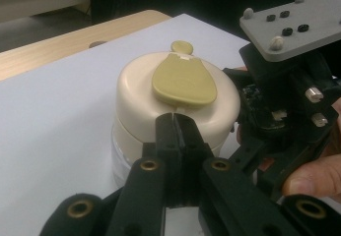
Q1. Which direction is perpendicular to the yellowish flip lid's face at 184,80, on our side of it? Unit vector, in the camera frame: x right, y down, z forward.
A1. (0.17, -0.67, -0.73)

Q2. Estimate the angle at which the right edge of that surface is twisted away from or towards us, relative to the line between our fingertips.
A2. Away from us by 6°

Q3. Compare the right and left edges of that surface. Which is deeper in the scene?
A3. The right edge

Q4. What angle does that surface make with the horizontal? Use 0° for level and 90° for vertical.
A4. 2°

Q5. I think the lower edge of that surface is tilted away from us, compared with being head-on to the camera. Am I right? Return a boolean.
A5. False

